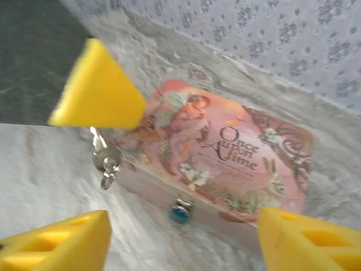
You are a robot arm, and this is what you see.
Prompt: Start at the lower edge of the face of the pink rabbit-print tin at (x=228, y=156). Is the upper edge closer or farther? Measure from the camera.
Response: farther

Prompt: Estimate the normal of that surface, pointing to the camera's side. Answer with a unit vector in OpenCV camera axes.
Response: [0.09, -0.65, -0.76]

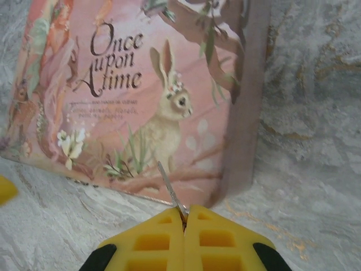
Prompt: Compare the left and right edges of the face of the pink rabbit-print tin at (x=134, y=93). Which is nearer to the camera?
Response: the right edge

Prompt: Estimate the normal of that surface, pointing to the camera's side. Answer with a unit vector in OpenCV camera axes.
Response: [-0.50, -0.14, -0.85]

